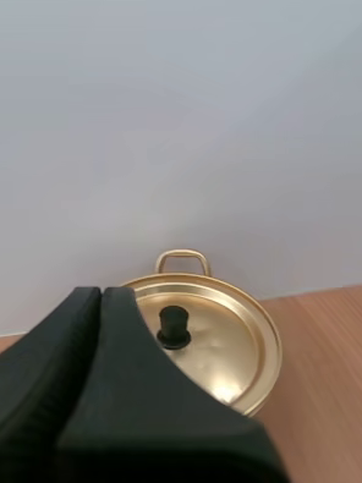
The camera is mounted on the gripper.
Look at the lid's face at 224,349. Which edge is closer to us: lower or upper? Lower
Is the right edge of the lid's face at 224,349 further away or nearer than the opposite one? Further away
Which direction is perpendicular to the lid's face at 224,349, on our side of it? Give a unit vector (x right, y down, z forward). x=0.10, y=-0.84, z=-0.53
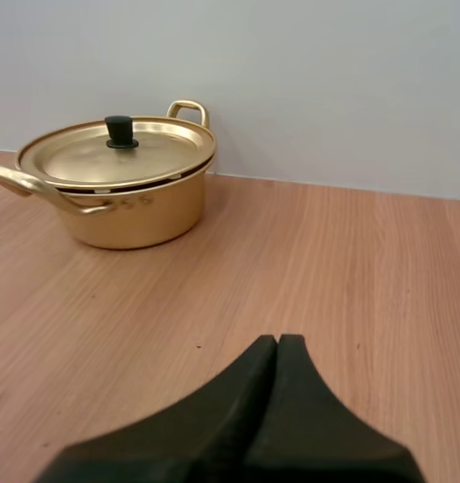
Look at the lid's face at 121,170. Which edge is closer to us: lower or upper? Lower
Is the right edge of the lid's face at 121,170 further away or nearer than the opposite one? Nearer
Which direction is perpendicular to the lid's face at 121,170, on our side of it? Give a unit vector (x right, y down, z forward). x=-0.09, y=-0.82, z=-0.56
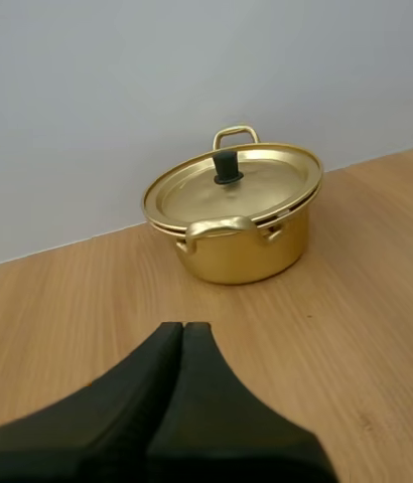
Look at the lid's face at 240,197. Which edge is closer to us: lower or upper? Lower
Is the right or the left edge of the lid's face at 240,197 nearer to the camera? Right
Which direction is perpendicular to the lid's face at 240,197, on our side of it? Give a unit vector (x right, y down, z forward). x=-0.24, y=-0.82, z=-0.51
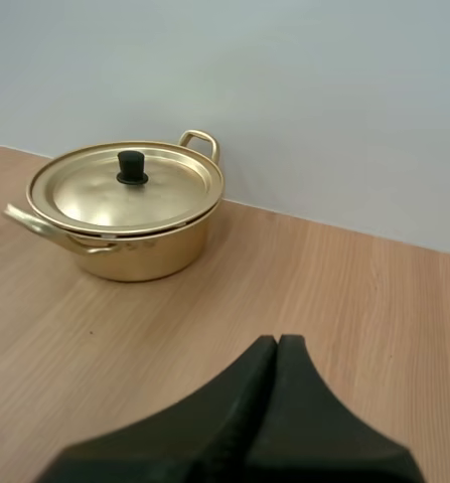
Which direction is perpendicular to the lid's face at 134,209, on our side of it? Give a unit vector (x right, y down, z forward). x=0.00, y=-0.79, z=-0.61
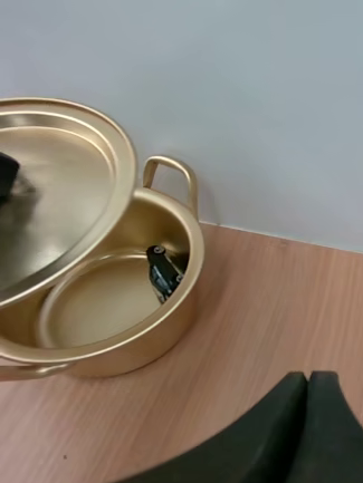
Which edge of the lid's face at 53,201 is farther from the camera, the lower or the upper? Upper
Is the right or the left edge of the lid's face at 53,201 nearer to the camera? Right
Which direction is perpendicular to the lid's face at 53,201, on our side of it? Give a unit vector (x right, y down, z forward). x=-0.27, y=-0.60, z=-0.76
